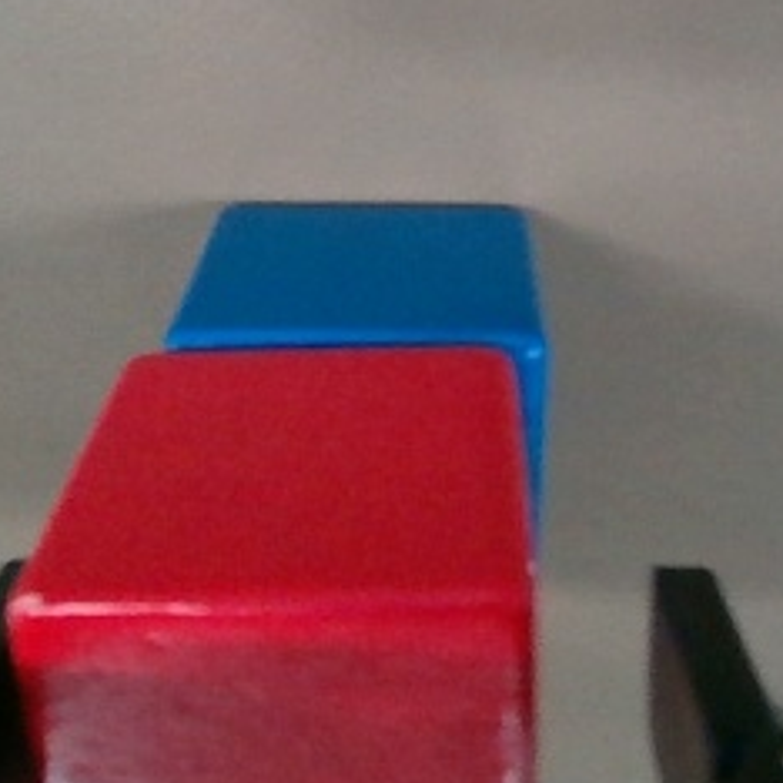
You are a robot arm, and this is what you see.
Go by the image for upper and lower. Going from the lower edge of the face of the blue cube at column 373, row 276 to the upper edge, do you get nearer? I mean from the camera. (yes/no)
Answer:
no
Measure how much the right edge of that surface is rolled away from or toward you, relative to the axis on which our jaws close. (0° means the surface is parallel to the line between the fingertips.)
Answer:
1 degree away from me
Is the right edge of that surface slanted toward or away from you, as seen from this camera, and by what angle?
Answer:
2 degrees toward me
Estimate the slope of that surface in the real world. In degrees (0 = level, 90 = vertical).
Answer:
89 degrees
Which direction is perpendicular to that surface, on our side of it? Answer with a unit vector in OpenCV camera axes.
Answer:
x=-0.01, y=-0.87, z=-0.50
